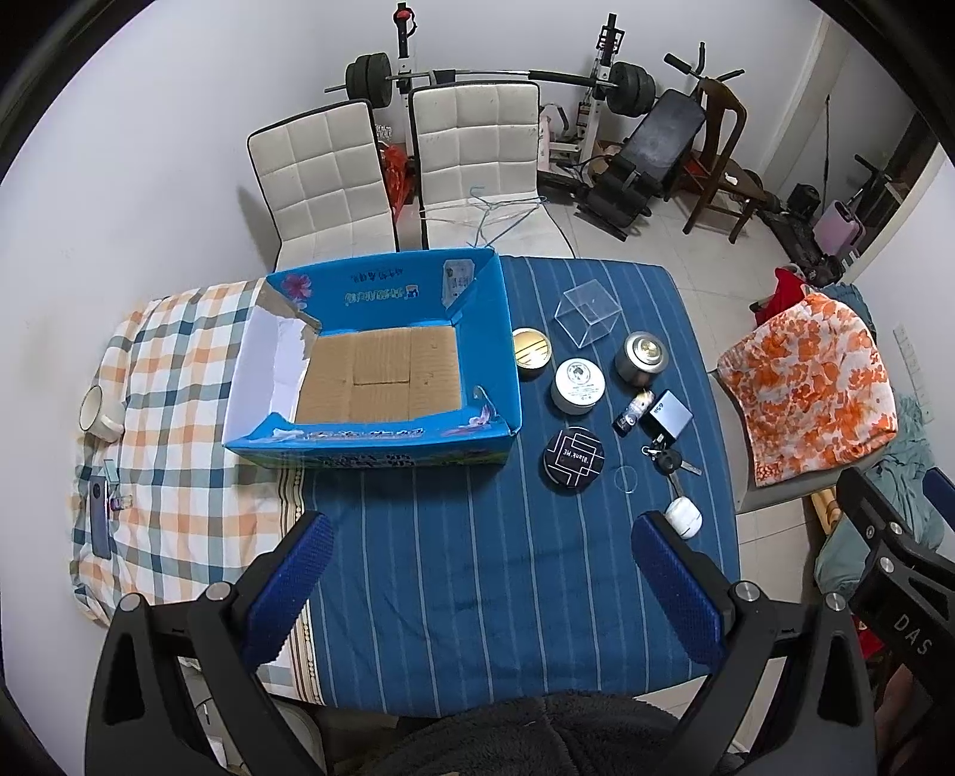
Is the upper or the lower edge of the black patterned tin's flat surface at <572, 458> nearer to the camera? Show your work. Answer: Normal (right, down, forward): [-0.04, -0.36, -0.93]
Result: Lower
